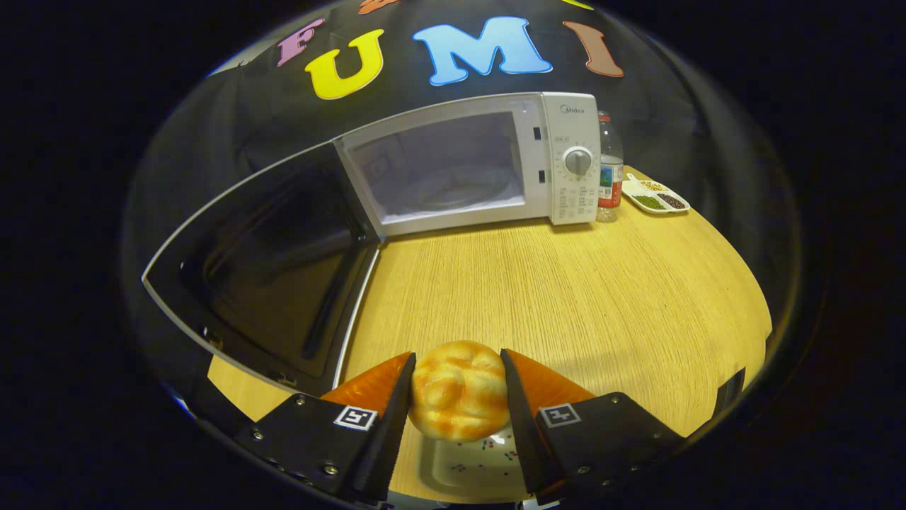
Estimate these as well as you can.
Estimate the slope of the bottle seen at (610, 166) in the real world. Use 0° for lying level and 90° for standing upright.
85 degrees
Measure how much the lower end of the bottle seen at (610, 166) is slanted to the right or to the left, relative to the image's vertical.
0 degrees
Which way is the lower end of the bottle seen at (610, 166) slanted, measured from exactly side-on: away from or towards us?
Away
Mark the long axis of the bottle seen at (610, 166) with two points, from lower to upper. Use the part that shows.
(606, 222) and (606, 111)
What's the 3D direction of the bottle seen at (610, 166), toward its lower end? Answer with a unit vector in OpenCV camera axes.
x=0.24, y=0.77, z=0.59
